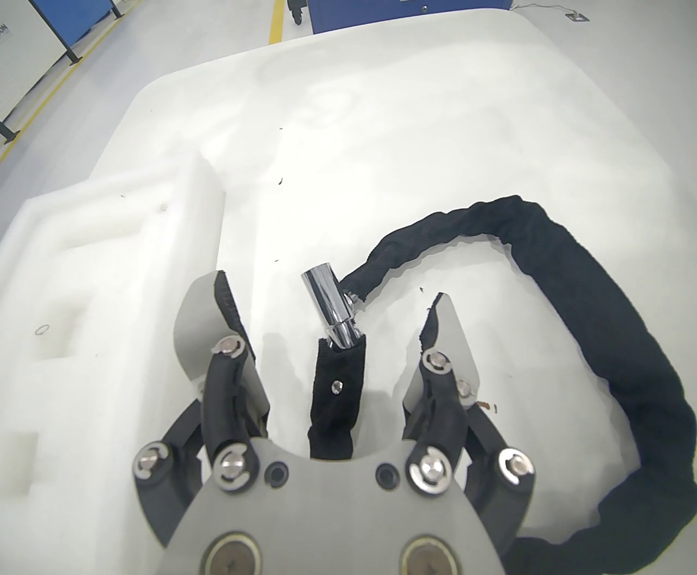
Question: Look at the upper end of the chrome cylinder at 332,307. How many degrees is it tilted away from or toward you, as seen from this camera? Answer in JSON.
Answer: {"direction": "none", "degrees": 0}

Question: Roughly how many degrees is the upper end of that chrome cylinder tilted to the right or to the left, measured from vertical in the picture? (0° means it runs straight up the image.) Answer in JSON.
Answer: {"direction": "left", "degrees": 23}

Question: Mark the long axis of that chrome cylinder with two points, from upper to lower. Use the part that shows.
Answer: 315,266 and 350,347

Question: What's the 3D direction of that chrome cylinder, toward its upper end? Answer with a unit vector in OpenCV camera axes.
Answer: x=-0.40, y=-0.92, z=0.04

